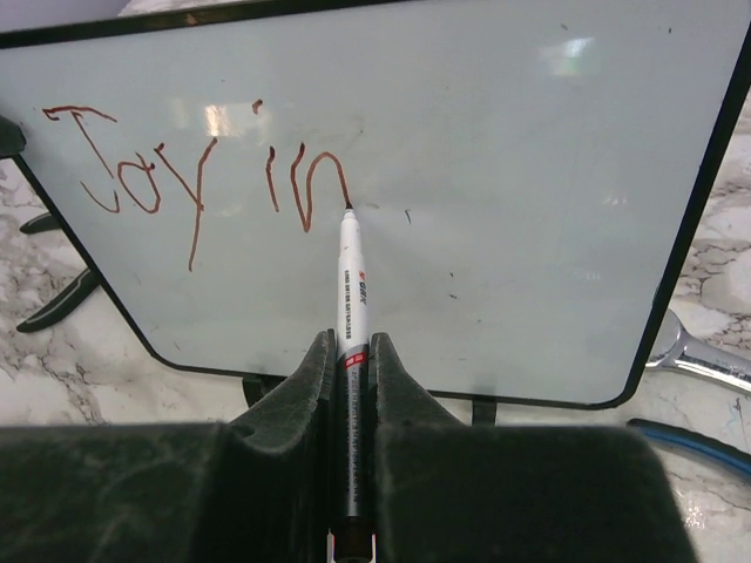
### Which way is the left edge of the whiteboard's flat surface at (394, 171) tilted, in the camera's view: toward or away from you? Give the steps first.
Normal (right, down, forward): (-0.23, 0.66, -0.72)
Result: away

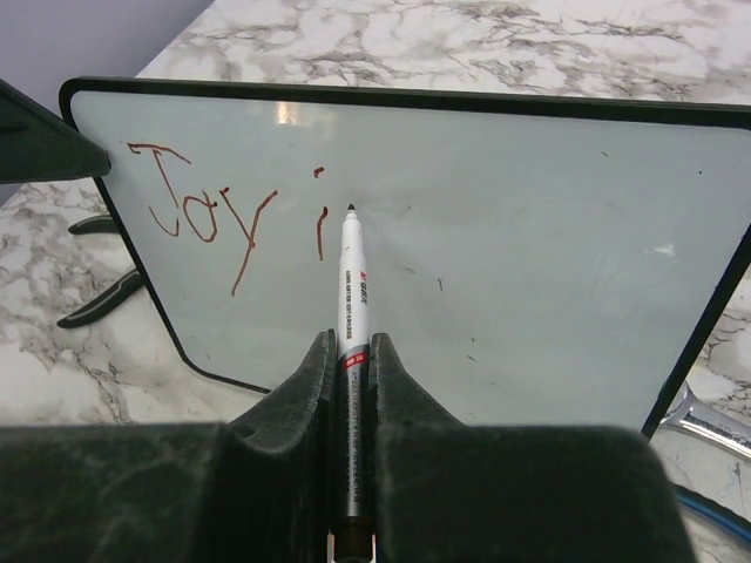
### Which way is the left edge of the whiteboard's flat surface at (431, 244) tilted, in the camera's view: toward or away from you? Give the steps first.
Normal (right, down, forward): (-0.34, 0.60, -0.73)
Result: away

